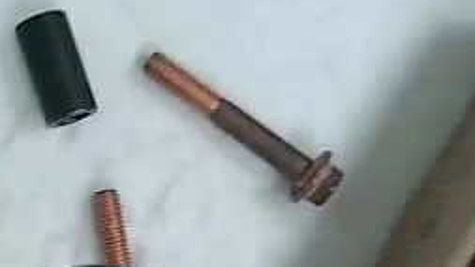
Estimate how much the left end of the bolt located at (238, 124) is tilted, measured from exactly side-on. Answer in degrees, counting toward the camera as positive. 2
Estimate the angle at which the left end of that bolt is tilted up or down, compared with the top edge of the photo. Up by 36 degrees
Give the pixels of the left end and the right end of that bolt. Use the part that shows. (145, 58) and (333, 192)
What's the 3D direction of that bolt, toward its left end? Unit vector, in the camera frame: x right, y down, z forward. x=-0.81, y=-0.58, z=-0.05
